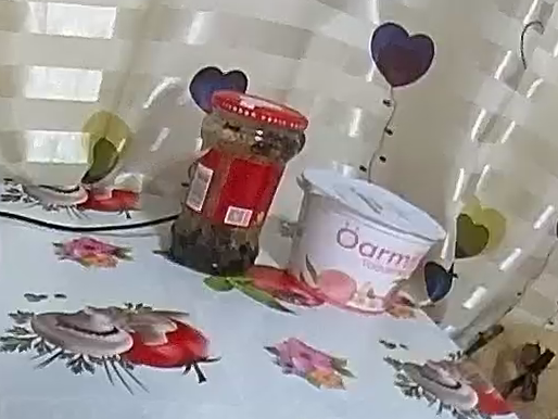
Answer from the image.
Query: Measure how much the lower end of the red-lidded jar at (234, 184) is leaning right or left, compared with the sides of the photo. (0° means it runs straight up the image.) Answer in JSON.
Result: {"direction": "left", "degrees": 20}
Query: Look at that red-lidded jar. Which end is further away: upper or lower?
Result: Lower.
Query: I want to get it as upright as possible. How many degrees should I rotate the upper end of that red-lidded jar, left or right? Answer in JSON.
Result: {"turn": "left", "degrees": 1}
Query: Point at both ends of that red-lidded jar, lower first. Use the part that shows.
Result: (203, 271) and (267, 99)
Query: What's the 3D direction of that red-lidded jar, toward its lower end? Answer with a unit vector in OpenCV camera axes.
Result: x=-0.35, y=0.90, z=0.26
